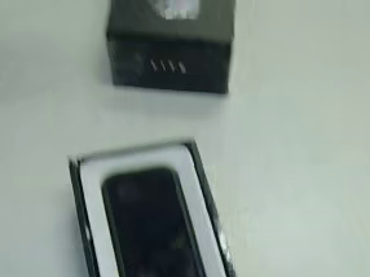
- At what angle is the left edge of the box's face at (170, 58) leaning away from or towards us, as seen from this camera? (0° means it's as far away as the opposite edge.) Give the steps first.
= Normal (right, down, forward): (-0.07, 0.66, -0.74)
Result: Away by 6 degrees.
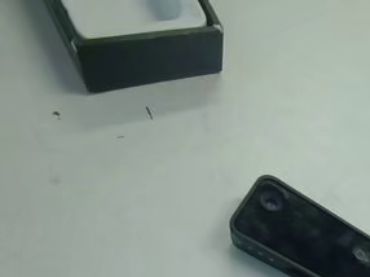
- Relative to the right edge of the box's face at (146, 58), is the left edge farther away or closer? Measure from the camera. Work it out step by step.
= Normal (right, down, forward): (0.36, 0.74, -0.57)
Result: Closer.
